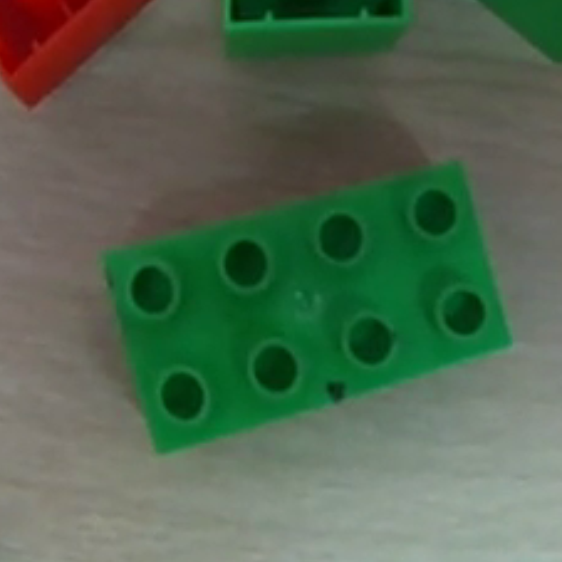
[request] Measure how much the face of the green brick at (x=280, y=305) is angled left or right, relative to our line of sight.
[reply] right by 4 degrees
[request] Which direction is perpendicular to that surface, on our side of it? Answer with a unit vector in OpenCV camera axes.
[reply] [0.07, -0.03, -1.00]
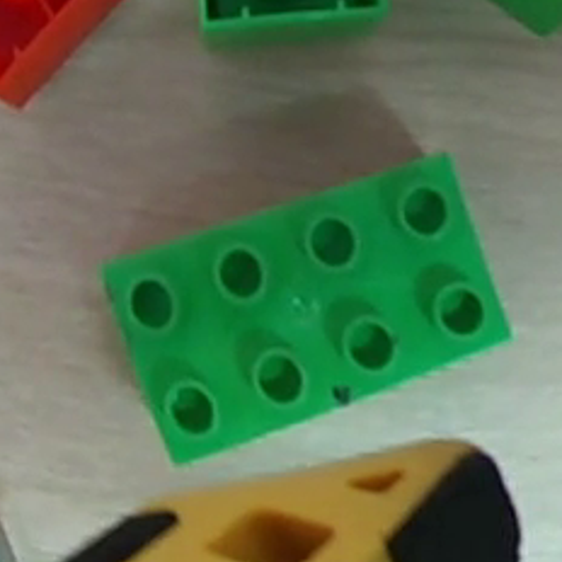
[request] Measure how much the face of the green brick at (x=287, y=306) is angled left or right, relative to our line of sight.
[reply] right by 2 degrees
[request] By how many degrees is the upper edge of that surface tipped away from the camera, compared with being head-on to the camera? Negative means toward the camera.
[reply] -2
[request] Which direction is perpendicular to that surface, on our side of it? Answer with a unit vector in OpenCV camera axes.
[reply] [0.04, 0.01, -1.00]
